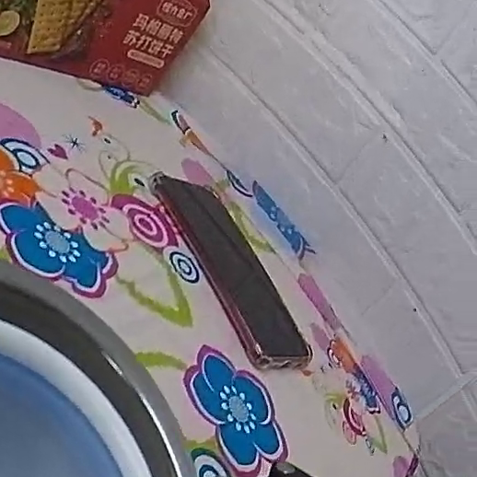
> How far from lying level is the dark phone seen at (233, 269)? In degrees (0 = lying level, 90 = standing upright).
0 deg.
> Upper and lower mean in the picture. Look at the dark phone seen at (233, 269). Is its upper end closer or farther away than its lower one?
Farther away.
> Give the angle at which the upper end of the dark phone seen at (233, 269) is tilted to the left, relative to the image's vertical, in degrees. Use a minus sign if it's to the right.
31
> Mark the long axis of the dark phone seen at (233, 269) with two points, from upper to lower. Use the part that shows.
(167, 167) and (292, 375)
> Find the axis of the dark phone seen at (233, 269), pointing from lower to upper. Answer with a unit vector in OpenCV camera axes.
x=-0.52, y=-0.74, z=0.43
